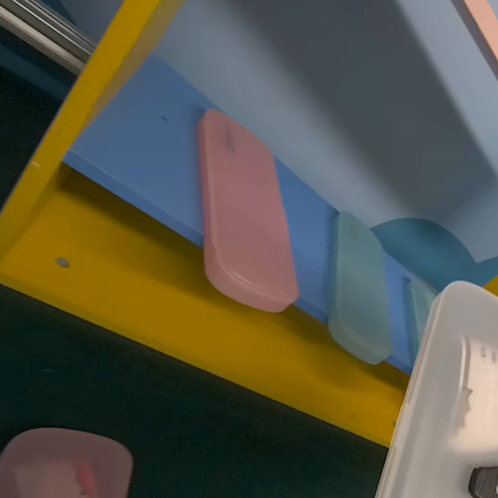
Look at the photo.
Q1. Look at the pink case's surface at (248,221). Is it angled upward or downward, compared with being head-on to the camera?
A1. Upward

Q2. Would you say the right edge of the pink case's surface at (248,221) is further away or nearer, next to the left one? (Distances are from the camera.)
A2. Further away

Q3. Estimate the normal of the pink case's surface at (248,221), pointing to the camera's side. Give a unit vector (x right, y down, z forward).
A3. x=0.56, y=-0.57, z=-0.60

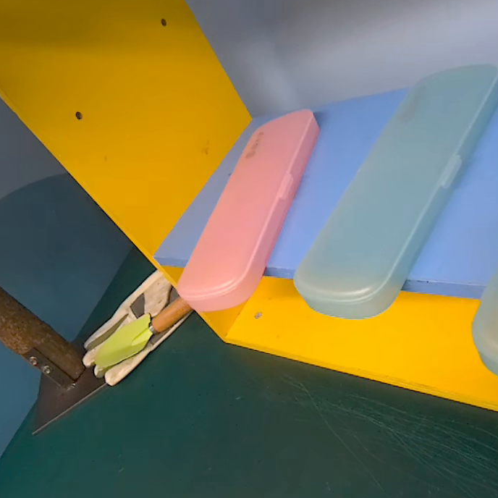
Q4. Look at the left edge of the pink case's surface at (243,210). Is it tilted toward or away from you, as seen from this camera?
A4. Away from me

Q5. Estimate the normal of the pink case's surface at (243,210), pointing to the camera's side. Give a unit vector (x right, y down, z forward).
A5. x=-0.51, y=-0.69, z=-0.52

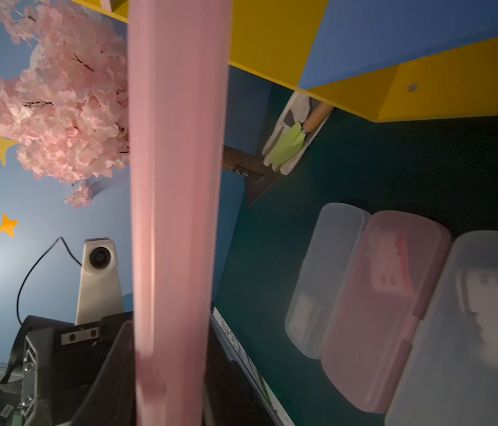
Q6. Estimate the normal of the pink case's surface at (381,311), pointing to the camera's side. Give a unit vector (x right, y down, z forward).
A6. x=-0.81, y=-0.24, z=-0.53

